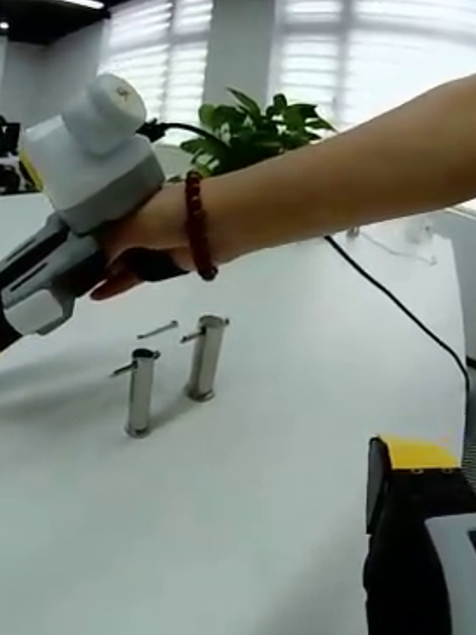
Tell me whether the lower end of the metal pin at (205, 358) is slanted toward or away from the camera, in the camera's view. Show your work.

Ends: lower (197, 401); upper (212, 315)
Axis, upper to lower (right, down, forward): [-0.16, 0.89, 0.43]
Result: away

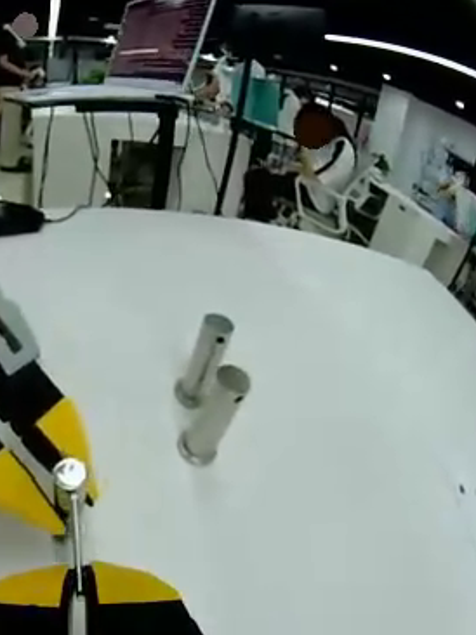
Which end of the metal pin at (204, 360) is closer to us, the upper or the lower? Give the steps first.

Ends: upper (223, 315); lower (183, 405)
Axis, lower to upper (right, down, forward): [0.36, -0.78, -0.51]
Result: upper

